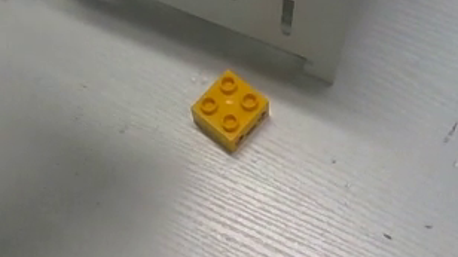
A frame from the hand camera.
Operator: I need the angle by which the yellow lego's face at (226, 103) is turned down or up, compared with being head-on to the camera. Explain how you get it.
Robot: Normal (right, down, forward): [-0.09, -0.33, -0.94]
Result: 22 degrees up
